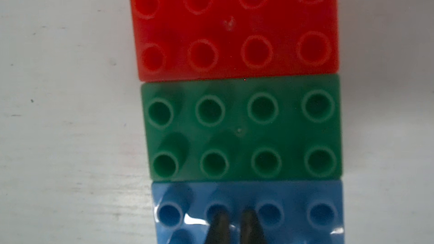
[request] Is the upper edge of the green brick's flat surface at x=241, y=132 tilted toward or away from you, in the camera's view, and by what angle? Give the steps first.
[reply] Normal (right, down, forward): [-0.16, 0.34, -0.93]
Result: Toward by 22°.
